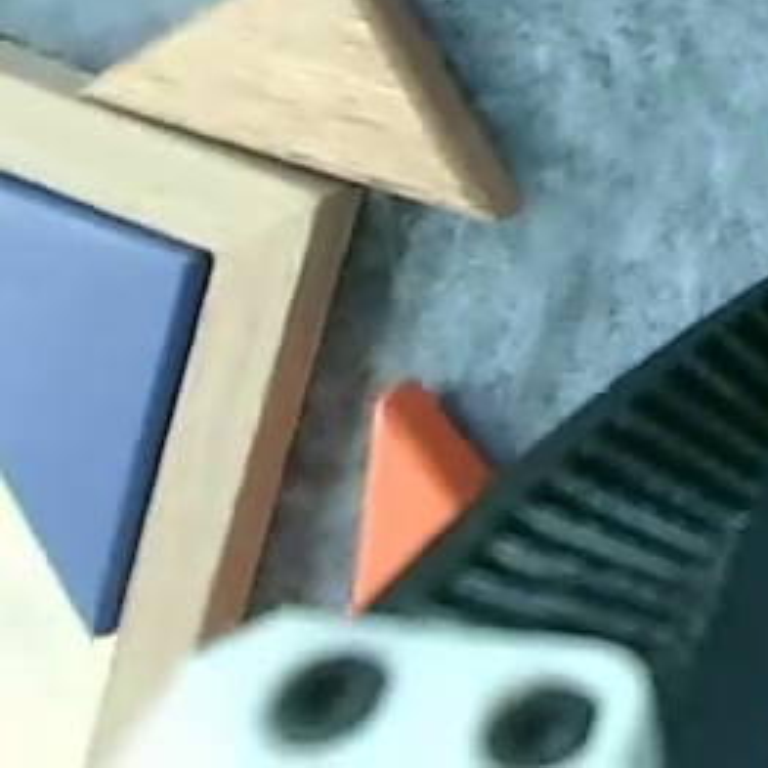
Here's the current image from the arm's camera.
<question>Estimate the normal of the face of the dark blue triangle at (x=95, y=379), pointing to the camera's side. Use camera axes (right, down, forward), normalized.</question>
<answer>(-0.49, 0.34, -0.80)</answer>
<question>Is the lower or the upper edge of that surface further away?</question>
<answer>The lower edge.</answer>
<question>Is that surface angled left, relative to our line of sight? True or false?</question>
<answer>True.</answer>
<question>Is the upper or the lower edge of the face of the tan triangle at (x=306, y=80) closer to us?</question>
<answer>The upper edge.</answer>
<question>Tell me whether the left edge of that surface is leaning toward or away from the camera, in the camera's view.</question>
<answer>Away from the camera.</answer>
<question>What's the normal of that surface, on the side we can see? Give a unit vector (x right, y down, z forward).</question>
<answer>(-0.49, 0.38, -0.78)</answer>
